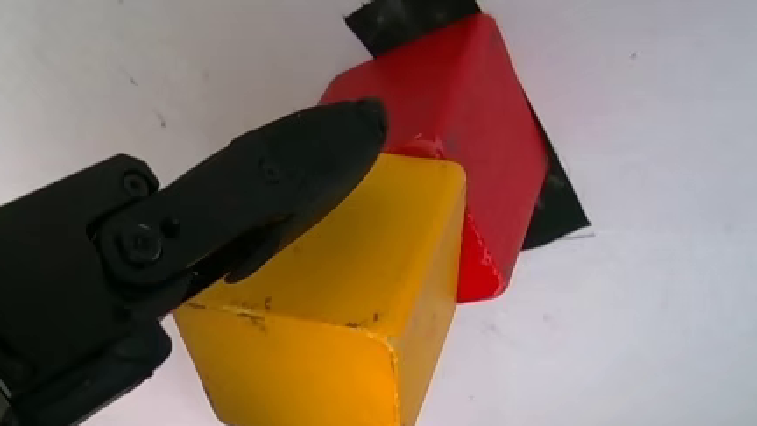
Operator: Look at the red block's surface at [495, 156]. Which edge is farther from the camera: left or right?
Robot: the right edge
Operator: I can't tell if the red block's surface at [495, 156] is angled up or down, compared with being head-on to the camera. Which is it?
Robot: up
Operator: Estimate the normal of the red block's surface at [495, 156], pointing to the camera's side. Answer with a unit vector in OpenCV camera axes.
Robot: x=0.82, y=-0.20, z=-0.53
